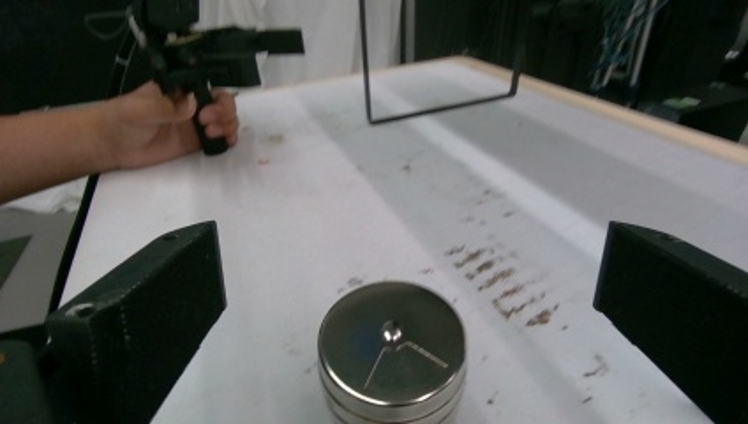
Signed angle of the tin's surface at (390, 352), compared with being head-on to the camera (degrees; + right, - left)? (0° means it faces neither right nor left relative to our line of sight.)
-2

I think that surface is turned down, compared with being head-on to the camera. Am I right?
nope

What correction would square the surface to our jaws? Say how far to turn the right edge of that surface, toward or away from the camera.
turn it away from the camera by 4°

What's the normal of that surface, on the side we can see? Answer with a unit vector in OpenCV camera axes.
[-0.06, -0.82, -0.57]

